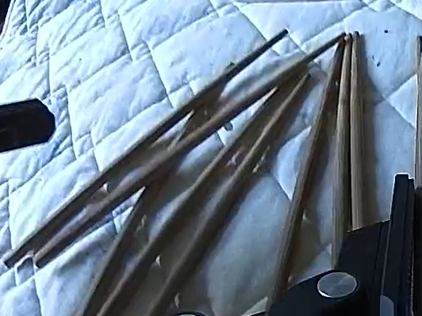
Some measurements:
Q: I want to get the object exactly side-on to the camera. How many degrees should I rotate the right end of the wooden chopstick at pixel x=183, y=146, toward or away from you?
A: Turn it 5 degrees toward me.
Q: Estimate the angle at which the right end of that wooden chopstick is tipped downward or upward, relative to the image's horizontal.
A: 36 degrees up.
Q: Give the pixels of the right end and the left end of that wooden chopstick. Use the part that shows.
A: x=339, y=36 and x=35, y=261
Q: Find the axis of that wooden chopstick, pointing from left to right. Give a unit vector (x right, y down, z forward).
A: (0.80, -0.59, 0.11)
